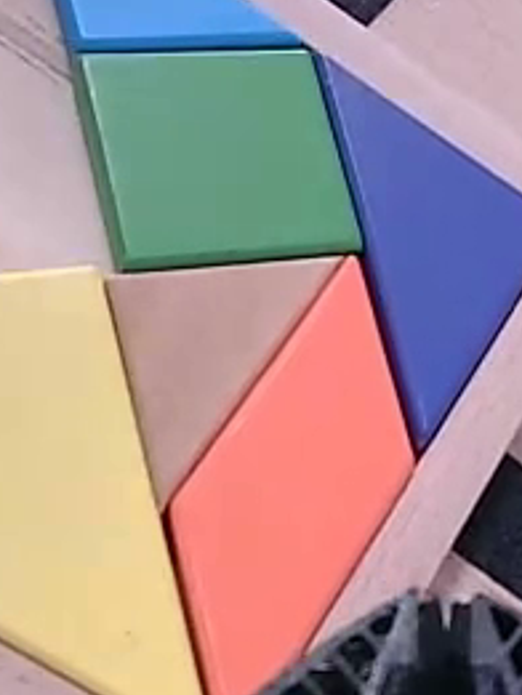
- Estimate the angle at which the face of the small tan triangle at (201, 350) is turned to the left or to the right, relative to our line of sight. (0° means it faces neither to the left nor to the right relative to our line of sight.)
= 8 deg right
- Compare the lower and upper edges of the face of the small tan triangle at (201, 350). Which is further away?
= Upper
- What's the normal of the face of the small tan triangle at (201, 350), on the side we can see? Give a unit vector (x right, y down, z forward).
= x=0.16, y=-0.41, z=-0.89
